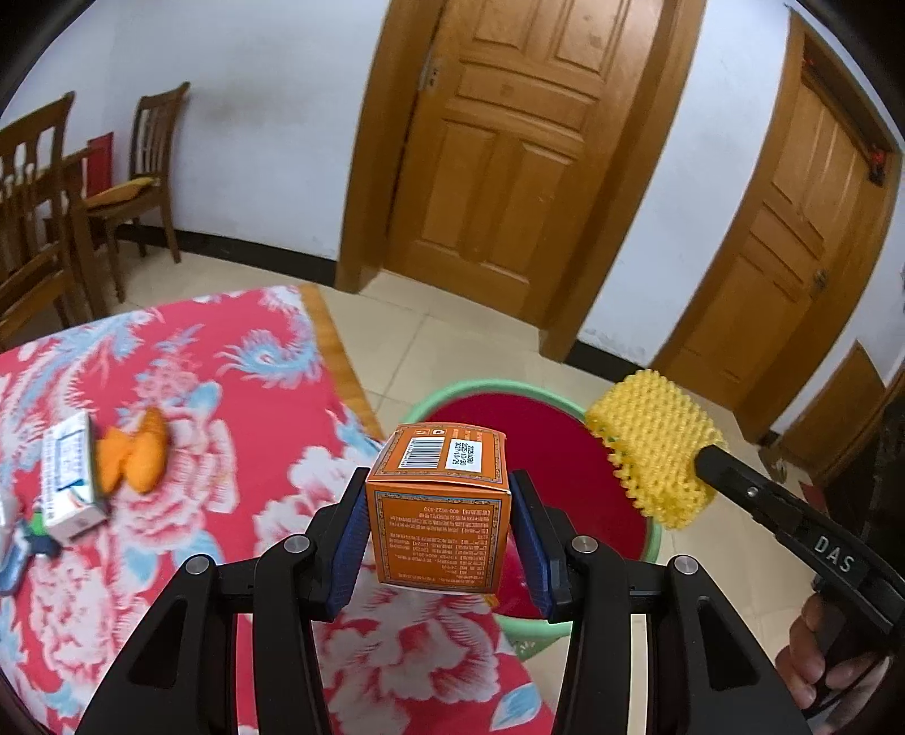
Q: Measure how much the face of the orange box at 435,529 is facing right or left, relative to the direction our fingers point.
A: left by 7°
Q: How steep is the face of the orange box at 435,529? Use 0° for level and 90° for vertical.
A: 62°
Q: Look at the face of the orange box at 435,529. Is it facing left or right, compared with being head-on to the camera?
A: left
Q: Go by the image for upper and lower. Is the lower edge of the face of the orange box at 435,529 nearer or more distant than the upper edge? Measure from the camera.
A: more distant
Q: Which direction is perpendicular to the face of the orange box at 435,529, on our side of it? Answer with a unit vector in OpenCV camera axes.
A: (-0.09, 0.18, -0.98)
